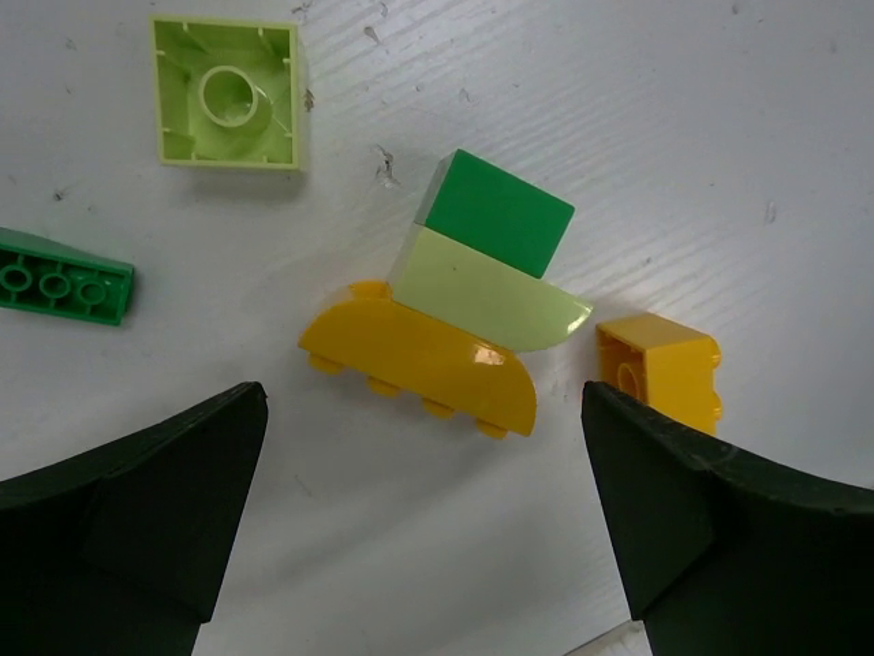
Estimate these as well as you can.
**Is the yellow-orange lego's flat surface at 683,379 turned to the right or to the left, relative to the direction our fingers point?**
to the right

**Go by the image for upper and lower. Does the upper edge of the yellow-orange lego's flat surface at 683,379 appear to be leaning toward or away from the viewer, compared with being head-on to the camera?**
toward the viewer

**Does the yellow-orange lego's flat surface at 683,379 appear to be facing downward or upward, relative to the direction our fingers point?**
upward

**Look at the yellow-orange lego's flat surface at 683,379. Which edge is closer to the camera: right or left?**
the left edge

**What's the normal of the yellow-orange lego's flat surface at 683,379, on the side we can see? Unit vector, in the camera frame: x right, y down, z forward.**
(0.15, 0.16, -0.98)

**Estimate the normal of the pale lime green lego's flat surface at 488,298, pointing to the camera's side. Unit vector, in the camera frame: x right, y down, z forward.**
(0.12, 0.22, -0.97)

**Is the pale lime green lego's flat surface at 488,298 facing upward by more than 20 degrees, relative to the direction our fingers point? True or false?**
true

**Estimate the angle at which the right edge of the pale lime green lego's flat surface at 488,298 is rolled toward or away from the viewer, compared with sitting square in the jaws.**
away from the viewer by 7 degrees

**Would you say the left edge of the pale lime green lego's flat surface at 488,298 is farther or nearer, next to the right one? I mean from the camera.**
nearer

